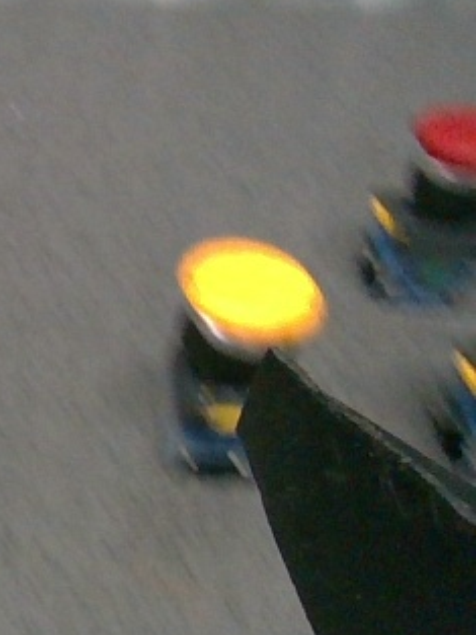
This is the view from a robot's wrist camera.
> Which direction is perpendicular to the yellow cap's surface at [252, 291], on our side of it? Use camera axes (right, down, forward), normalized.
x=0.22, y=-0.68, z=-0.70
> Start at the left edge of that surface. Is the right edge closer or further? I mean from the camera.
further
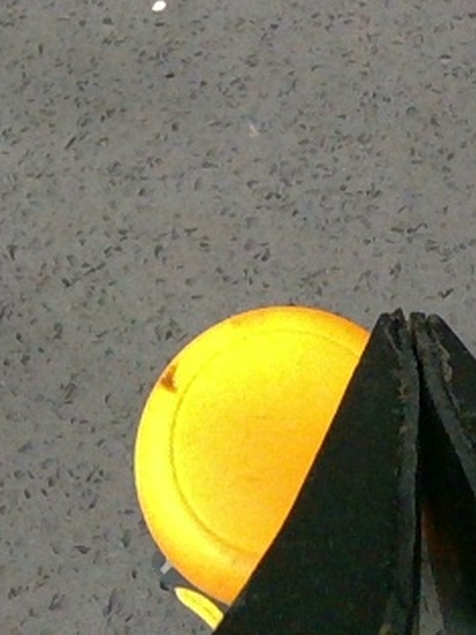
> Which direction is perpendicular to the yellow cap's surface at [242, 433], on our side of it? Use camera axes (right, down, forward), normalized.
x=-0.12, y=-0.41, z=-0.90
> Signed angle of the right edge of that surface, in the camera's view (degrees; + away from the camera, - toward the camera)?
-7
